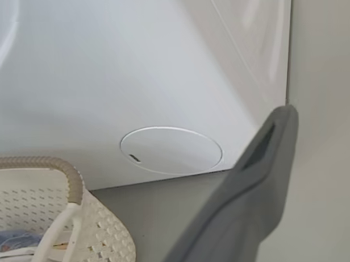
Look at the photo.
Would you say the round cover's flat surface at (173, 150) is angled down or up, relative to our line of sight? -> down
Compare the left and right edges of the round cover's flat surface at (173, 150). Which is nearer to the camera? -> right
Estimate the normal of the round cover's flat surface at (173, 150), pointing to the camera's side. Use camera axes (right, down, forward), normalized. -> [-0.18, 0.84, -0.51]
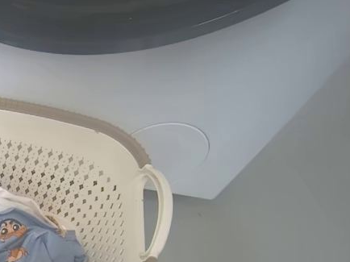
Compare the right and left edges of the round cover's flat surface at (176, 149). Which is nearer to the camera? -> left
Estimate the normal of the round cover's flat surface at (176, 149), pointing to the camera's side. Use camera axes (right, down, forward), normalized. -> [0.16, 0.70, -0.69]
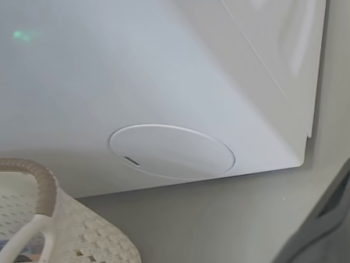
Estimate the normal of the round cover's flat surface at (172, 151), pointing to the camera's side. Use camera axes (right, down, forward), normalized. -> [-0.24, 0.84, -0.48]
